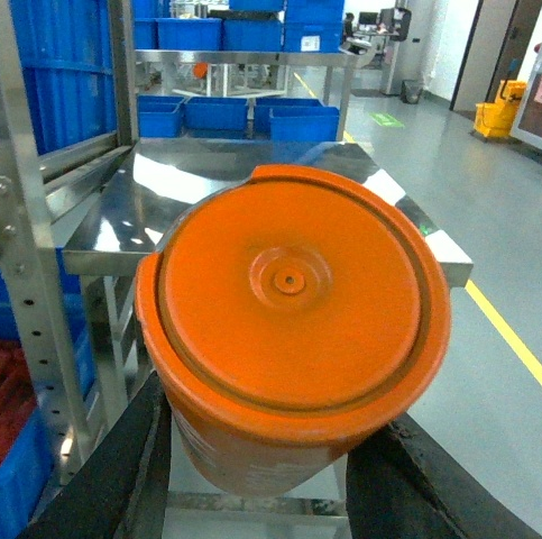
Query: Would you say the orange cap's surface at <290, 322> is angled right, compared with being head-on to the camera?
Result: yes
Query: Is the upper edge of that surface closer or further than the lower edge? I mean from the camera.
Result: further
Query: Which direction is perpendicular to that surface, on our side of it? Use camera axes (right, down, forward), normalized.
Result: x=0.17, y=-0.37, z=-0.92
